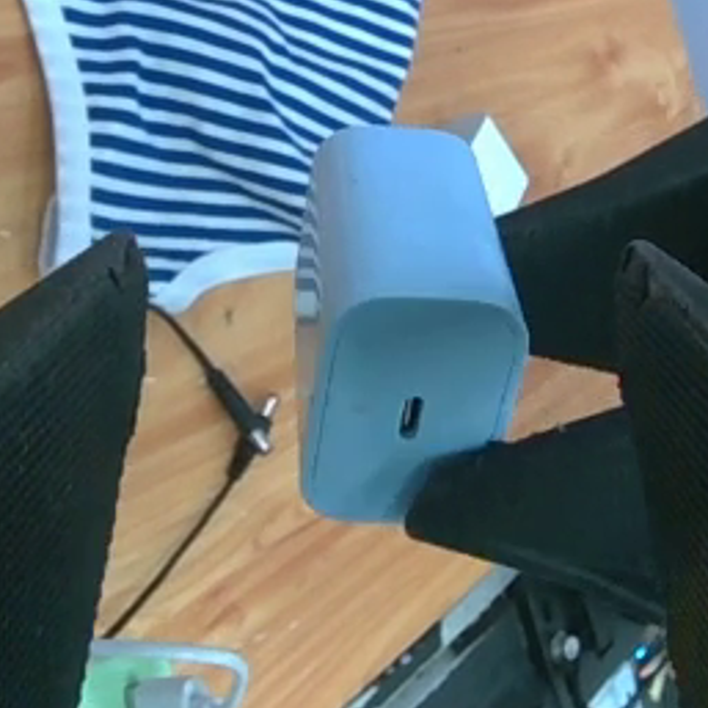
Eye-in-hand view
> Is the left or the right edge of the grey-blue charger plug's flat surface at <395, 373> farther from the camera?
The right edge
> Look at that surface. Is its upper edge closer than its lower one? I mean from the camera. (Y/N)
Y
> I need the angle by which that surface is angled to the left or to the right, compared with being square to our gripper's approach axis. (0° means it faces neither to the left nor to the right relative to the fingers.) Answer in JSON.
{"direction": "right", "degrees": 8}
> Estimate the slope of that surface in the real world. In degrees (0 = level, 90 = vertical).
59 deg
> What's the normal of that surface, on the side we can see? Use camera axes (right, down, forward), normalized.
(0.10, 0.65, -0.75)
